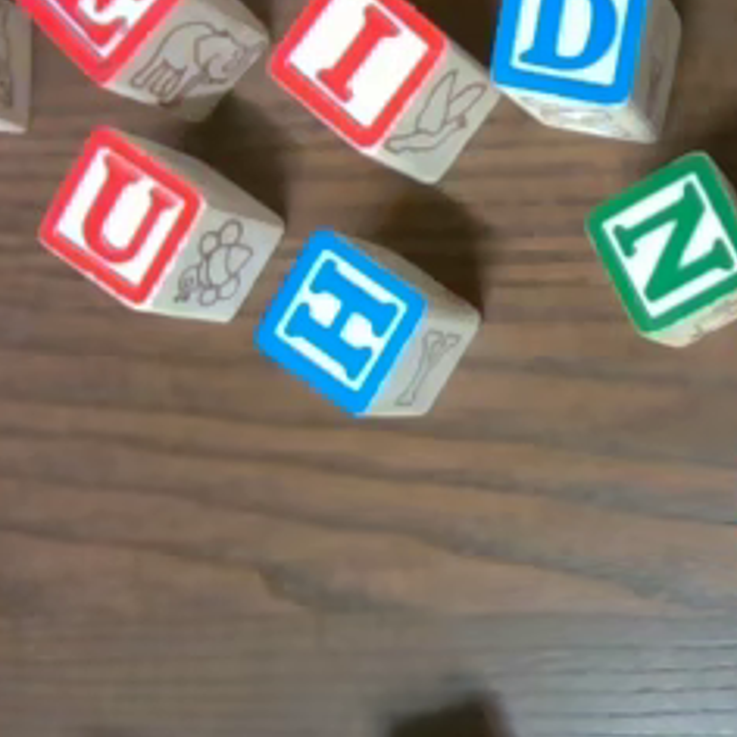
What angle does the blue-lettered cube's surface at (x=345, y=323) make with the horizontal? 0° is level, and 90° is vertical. 0 deg
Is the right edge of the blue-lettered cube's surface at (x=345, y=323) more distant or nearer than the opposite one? nearer
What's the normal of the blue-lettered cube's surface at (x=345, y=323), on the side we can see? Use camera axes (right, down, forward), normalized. x=-0.48, y=-0.04, z=-0.87
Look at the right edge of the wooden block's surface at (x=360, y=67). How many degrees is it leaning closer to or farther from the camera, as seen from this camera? 28 deg closer to the camera
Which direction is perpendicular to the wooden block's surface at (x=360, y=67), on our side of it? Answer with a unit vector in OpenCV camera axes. x=-0.47, y=-0.03, z=-0.88
